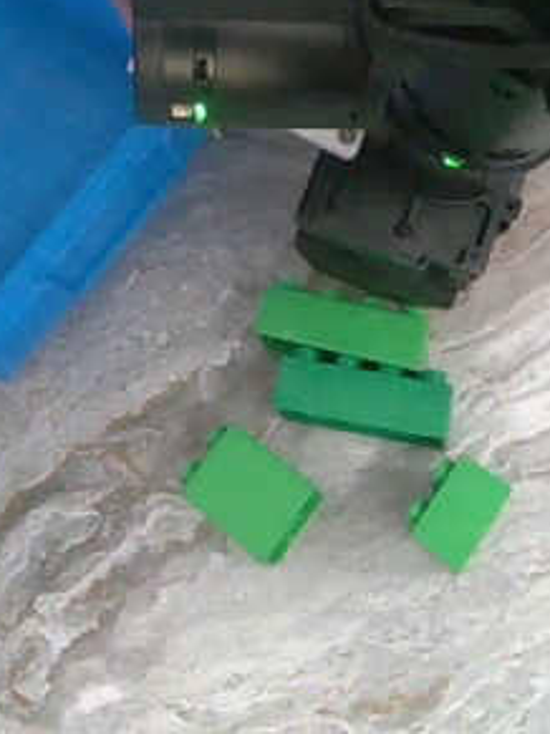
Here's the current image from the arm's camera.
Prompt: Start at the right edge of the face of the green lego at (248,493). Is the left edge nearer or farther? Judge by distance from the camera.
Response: farther

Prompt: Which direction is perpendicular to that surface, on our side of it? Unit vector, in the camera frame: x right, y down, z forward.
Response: [-0.16, -0.19, -0.97]

